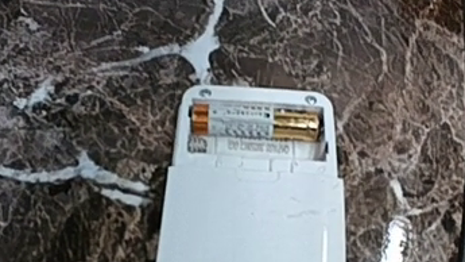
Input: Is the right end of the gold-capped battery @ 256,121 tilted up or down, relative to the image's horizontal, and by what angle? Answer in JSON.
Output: {"direction": "down", "degrees": 3}
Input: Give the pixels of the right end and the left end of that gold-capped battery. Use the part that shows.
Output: 321,125 and 190,118
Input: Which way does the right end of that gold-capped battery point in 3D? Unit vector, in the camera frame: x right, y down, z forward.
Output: [1.00, 0.04, -0.02]
